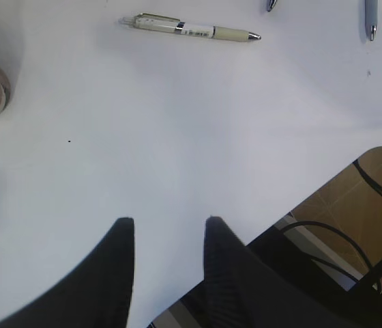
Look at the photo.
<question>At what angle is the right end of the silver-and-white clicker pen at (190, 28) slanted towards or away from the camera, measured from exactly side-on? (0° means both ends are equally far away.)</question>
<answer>11° away.</answer>
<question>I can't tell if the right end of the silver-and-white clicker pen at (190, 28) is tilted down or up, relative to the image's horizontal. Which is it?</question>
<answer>Down.</answer>
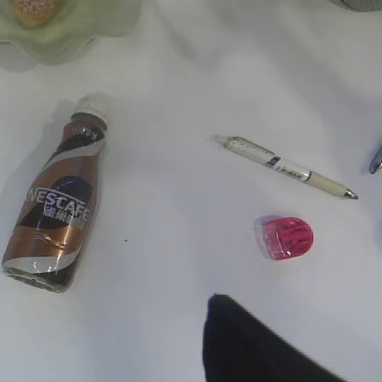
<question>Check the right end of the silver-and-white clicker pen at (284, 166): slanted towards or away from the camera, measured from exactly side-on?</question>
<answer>Away.</answer>
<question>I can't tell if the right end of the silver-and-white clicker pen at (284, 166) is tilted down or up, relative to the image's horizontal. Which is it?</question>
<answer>Down.</answer>
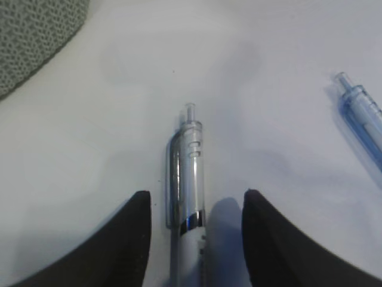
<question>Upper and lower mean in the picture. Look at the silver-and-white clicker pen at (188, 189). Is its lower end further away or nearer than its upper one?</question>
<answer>Nearer.</answer>
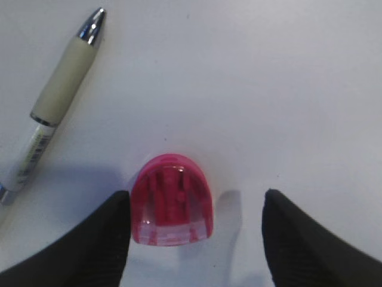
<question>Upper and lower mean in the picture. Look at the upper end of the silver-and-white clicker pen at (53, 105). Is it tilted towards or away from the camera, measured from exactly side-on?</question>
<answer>Towards.</answer>
